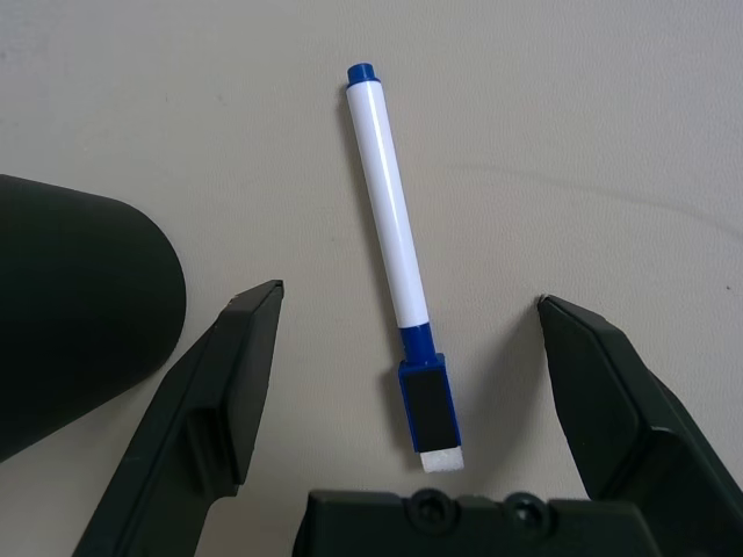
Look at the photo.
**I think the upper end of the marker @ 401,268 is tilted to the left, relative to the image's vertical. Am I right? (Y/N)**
Y

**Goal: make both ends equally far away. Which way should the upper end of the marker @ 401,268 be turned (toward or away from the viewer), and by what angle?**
Turn it away from the viewer by 1 deg.

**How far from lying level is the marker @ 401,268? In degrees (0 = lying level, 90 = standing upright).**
2 deg.

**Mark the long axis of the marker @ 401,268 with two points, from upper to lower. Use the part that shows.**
359,63 and 443,472

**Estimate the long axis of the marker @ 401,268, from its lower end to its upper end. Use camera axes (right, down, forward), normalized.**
[-0.20, -0.98, -0.02]

